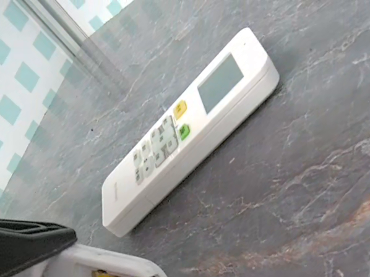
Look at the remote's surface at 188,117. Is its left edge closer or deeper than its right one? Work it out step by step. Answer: Normal (right, down, forward): [-0.66, -0.63, -0.41]
Result: deeper
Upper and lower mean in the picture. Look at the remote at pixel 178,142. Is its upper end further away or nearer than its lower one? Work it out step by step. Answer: Ends: upper 265,51; lower 101,223
Axis, lower to upper (right, down, forward): [0.74, -0.65, -0.19]
Result: nearer
